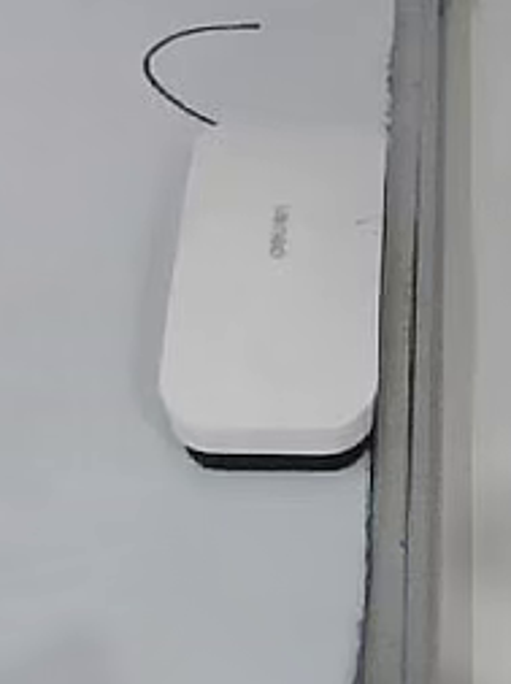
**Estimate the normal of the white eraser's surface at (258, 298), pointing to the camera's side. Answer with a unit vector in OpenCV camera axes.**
[-0.15, -0.68, -0.72]

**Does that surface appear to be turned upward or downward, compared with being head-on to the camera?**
upward

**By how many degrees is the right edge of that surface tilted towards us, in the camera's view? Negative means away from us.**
12

